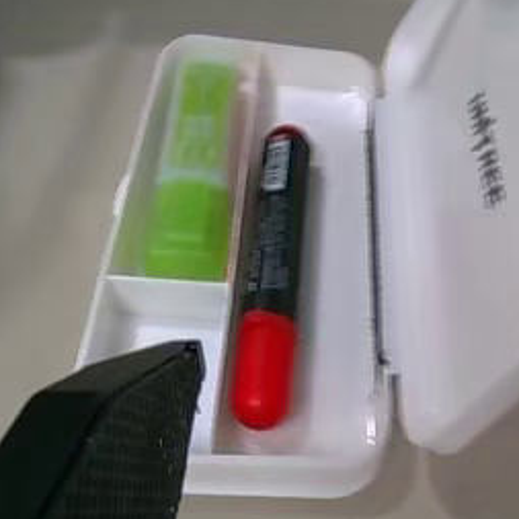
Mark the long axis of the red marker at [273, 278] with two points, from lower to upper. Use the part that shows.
[257, 429] and [290, 125]
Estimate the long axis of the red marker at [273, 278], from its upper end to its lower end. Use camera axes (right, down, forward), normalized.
[-0.10, 0.76, -0.64]
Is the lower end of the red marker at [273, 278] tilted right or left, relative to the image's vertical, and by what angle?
6° left.
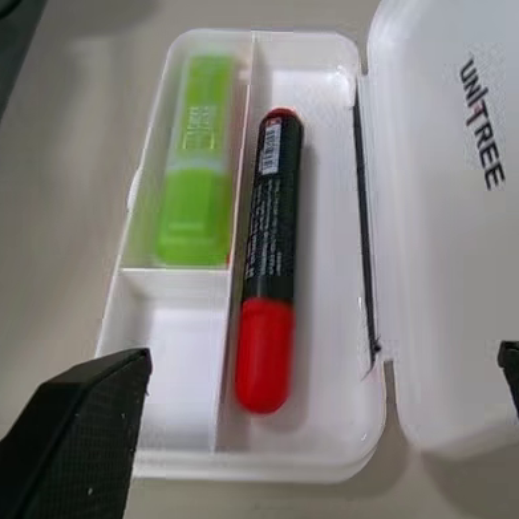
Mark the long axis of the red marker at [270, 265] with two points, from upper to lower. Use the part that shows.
[280, 108] and [261, 413]
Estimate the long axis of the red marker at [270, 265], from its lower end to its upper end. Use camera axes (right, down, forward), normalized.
[0.06, -0.84, 0.53]
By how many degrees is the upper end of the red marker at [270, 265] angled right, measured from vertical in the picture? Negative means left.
3
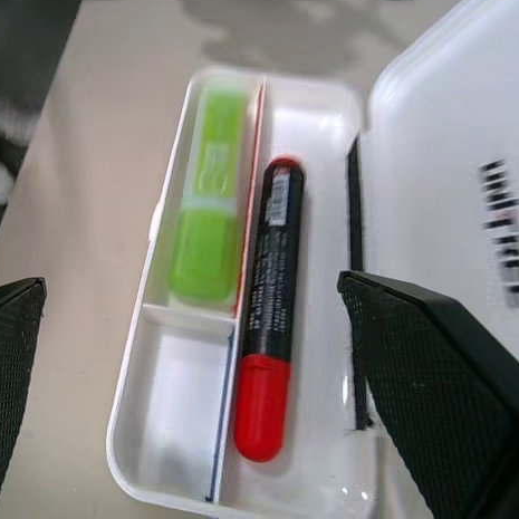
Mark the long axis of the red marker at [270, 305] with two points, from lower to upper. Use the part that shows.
[255, 461] and [284, 157]
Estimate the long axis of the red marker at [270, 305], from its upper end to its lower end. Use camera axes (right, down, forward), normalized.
[-0.10, 0.90, -0.42]
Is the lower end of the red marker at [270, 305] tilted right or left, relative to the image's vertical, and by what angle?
6° left.
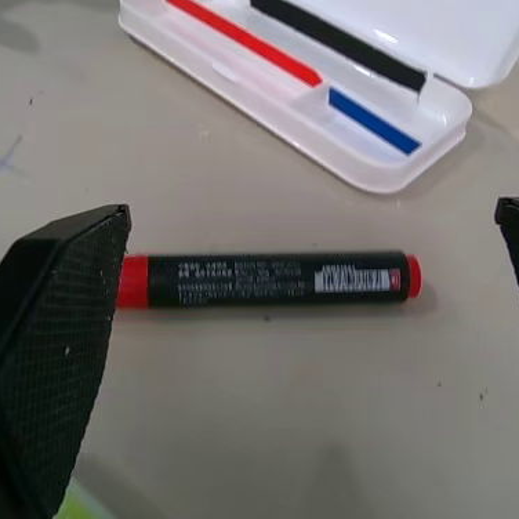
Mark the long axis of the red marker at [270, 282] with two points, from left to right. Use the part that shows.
[118, 284] and [421, 279]
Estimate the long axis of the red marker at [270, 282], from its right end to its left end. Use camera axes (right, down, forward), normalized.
[-1.00, 0.01, -0.09]
